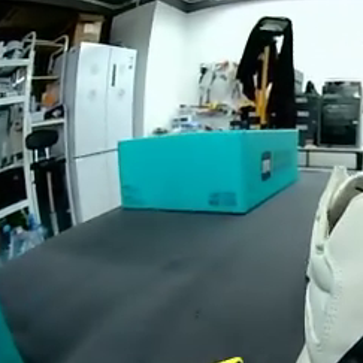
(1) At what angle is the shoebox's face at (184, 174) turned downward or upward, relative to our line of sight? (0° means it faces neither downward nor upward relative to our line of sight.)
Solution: 11 deg down
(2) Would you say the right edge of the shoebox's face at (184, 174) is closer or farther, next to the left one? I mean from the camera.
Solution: closer
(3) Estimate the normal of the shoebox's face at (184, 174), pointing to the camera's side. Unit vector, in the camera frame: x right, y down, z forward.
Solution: x=-0.56, y=0.17, z=-0.81
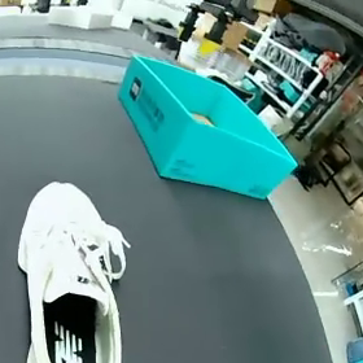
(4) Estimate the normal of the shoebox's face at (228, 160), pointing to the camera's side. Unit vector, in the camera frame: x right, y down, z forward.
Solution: x=0.31, y=0.70, z=-0.64
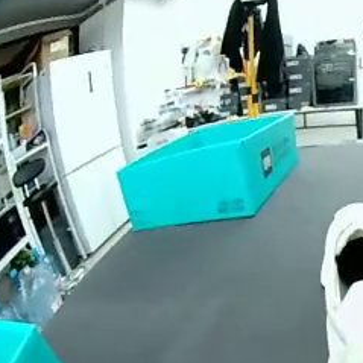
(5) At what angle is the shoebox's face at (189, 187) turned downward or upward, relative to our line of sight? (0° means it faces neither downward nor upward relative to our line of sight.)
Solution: 24 deg down
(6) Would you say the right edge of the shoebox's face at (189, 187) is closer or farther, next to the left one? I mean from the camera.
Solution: closer
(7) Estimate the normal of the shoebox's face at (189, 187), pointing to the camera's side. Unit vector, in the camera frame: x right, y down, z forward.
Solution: x=-0.50, y=0.34, z=-0.80
